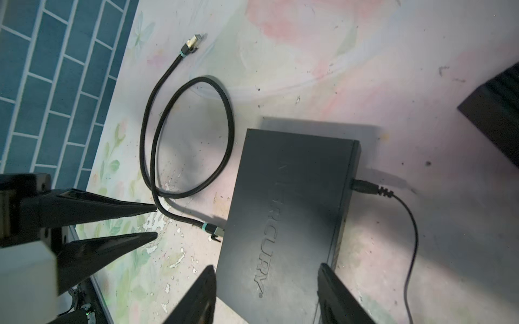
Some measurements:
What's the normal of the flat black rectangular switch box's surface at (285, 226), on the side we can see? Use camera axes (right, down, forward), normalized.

(-0.54, -0.17, -0.82)

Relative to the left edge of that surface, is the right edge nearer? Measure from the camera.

Yes

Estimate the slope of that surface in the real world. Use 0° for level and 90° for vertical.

1 degree

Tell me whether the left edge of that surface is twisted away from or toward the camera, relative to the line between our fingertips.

Away from the camera

